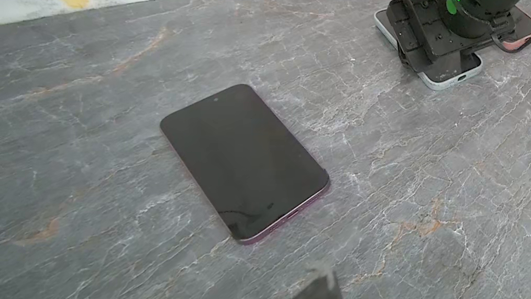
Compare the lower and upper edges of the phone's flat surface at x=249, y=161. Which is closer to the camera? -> the lower edge
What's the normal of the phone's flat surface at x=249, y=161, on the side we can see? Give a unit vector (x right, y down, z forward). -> x=-0.28, y=-0.60, z=-0.75
